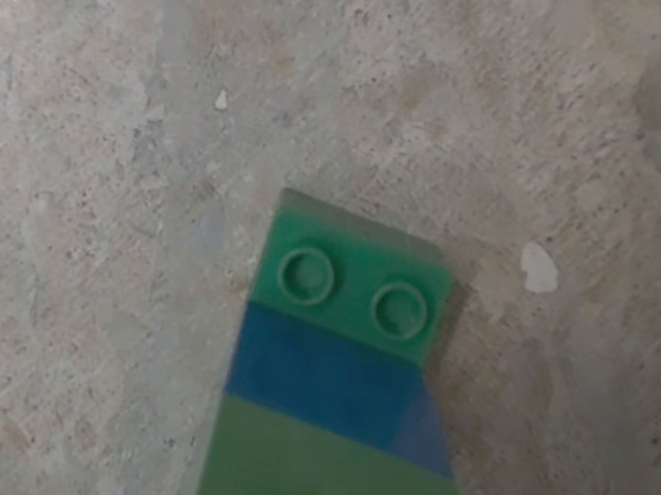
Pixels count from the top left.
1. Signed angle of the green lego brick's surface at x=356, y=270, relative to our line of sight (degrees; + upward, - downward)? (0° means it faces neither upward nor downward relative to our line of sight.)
0
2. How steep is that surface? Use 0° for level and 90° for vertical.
17 deg
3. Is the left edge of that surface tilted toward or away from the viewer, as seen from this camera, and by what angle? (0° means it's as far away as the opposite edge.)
Toward the viewer by 4 deg
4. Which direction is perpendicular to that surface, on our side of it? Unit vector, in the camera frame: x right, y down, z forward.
x=0.05, y=-0.03, z=-1.00
